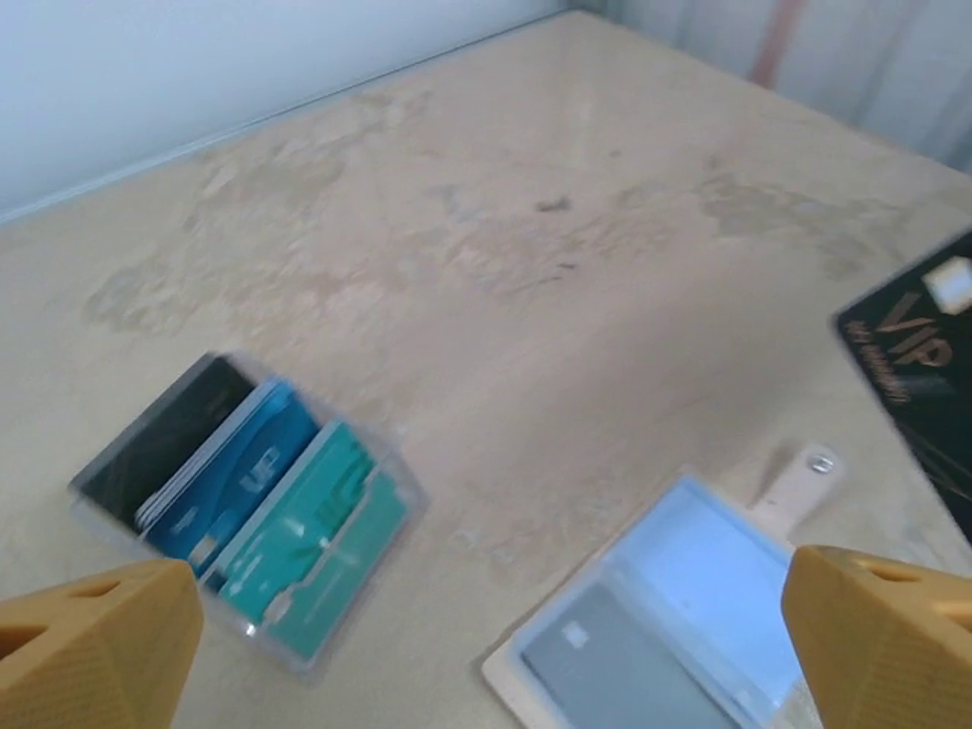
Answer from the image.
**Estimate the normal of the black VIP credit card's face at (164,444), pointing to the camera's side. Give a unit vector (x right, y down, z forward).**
[0.63, -0.17, -0.76]

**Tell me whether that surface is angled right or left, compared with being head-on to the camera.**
Right

